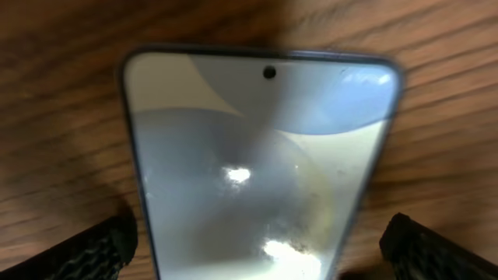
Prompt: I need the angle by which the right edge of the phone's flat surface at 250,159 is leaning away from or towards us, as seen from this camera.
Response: away by 4 deg

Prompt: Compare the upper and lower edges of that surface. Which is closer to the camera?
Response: upper

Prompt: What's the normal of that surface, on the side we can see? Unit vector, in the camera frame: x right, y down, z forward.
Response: x=0.06, y=0.47, z=-0.88

